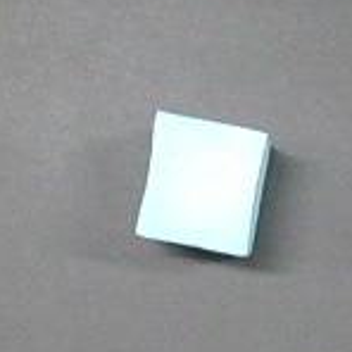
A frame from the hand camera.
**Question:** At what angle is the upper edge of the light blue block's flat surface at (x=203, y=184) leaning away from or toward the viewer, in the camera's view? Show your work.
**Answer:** Normal (right, down, forward): [-0.15, -0.08, -0.99]
Result: 4° away

